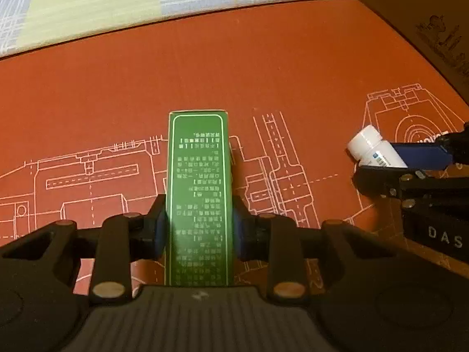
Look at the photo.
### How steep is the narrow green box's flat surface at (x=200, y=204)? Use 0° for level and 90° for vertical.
1 degree

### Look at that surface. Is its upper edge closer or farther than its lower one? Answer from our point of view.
farther

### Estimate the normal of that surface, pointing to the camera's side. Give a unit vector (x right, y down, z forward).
(0.08, -0.30, -0.95)

